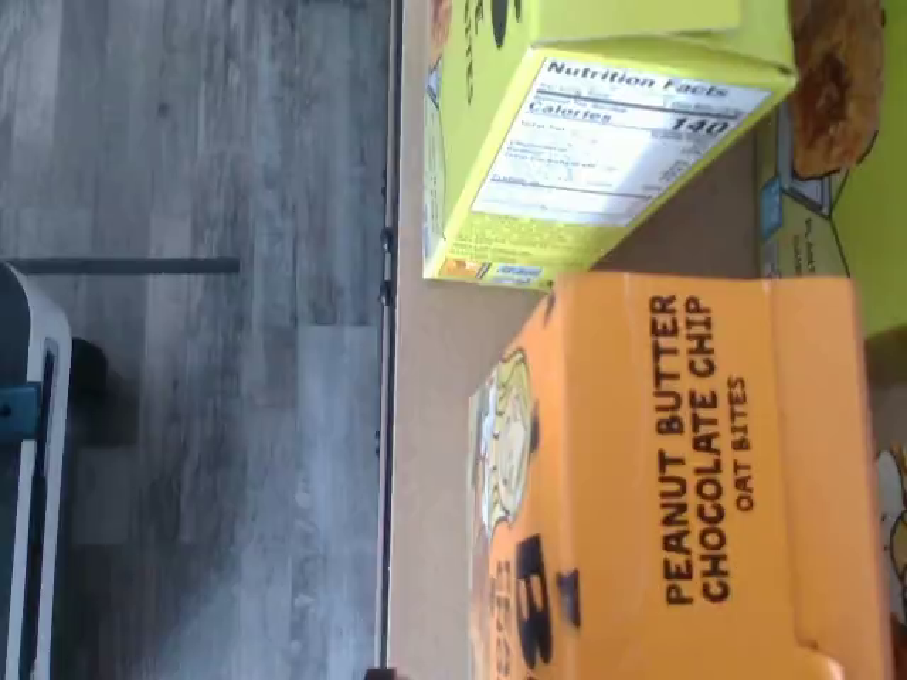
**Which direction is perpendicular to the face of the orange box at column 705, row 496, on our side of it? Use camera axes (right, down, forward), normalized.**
[0.06, -0.21, -0.98]

